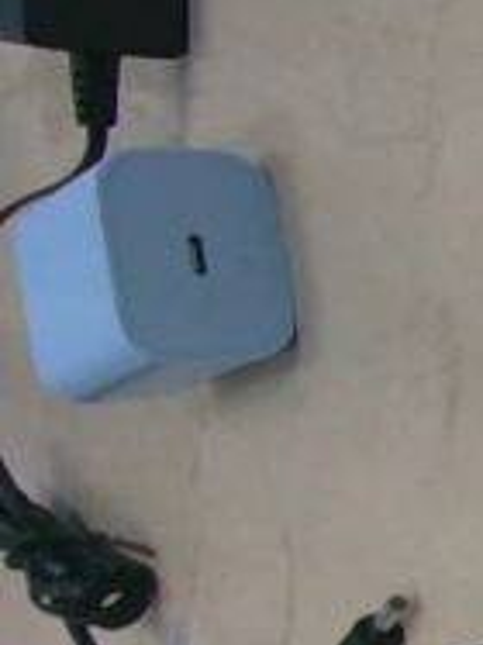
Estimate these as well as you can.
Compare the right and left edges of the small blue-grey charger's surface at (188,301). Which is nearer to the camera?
left
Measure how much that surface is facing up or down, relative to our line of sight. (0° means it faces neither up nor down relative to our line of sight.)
14 degrees up
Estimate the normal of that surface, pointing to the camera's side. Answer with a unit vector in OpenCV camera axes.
x=0.27, y=-0.22, z=-0.94
